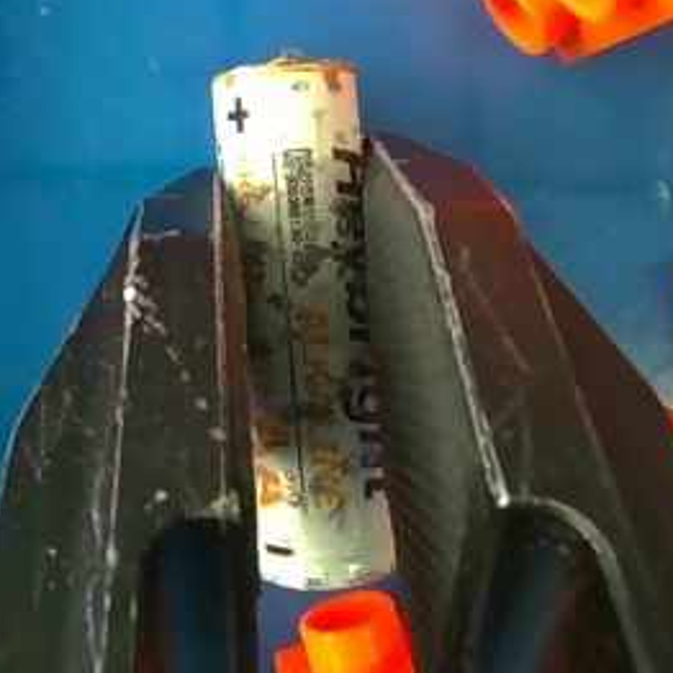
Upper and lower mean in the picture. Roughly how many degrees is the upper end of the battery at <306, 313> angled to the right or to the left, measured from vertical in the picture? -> To the left by 4°.
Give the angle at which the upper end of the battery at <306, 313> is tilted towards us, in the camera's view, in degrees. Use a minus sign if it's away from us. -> 7
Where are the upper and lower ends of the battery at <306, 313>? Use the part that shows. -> <286, 57> and <328, 590>
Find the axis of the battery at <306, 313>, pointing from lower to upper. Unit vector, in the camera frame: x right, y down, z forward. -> x=-0.07, y=-0.99, z=-0.13
